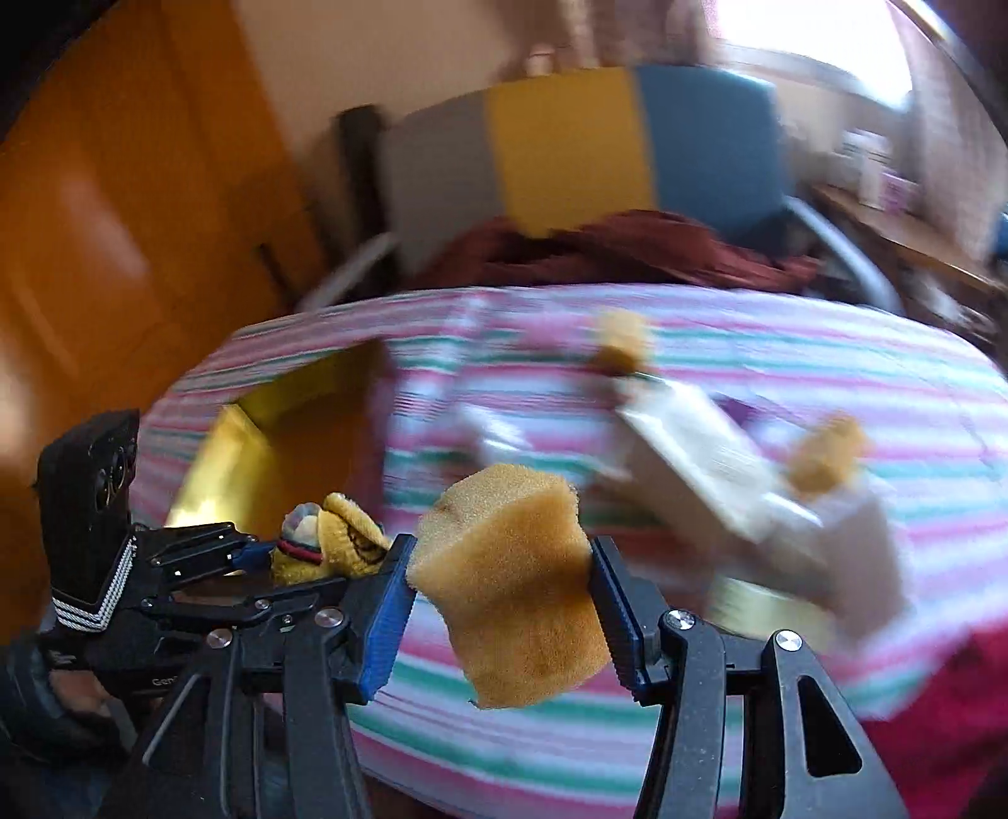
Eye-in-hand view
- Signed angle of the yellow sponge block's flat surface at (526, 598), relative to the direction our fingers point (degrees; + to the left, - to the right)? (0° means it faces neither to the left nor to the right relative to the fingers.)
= -5
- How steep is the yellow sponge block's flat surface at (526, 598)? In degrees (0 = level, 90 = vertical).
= 47°
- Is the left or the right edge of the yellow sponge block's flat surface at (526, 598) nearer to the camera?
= left
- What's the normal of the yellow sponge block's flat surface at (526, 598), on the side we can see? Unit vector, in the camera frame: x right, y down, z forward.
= (0.08, -0.05, -1.00)
